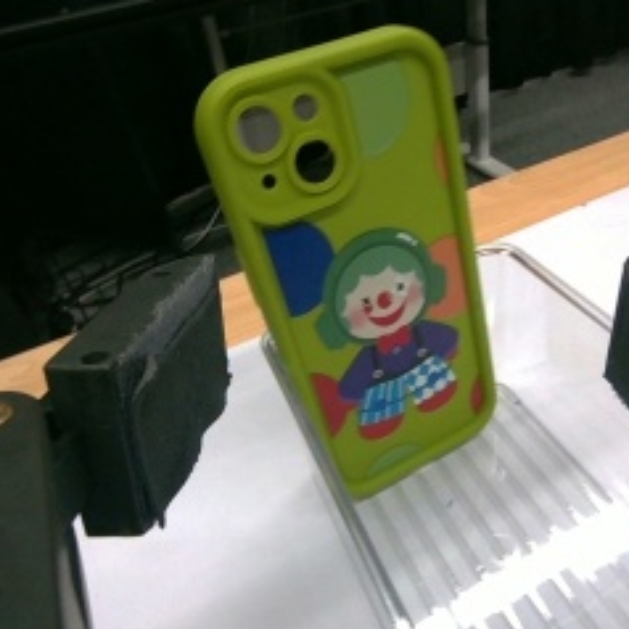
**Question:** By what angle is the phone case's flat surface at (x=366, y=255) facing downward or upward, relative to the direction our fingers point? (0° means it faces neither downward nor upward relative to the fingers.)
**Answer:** Down by 6°.

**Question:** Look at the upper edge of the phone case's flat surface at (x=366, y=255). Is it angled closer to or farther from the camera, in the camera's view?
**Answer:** Closer.

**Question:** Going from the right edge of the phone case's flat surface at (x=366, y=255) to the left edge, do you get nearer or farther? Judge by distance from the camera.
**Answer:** Nearer.

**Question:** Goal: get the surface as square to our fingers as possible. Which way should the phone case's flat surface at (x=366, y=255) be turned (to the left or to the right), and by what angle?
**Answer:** Turn it left by 26°.

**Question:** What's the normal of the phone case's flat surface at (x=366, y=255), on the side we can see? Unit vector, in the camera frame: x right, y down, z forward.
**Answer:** (0.35, 0.35, -0.87)

